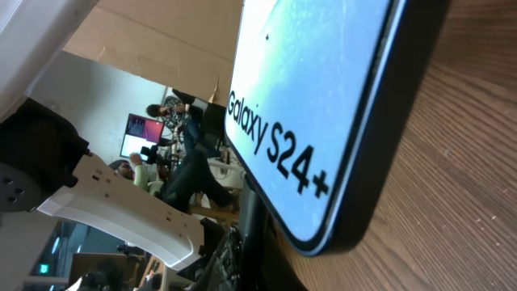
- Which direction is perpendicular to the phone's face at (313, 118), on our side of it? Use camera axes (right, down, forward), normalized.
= x=-0.92, y=-0.10, z=-0.38
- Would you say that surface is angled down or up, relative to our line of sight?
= up
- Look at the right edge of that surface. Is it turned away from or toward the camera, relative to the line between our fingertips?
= toward
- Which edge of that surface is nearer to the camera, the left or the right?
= right
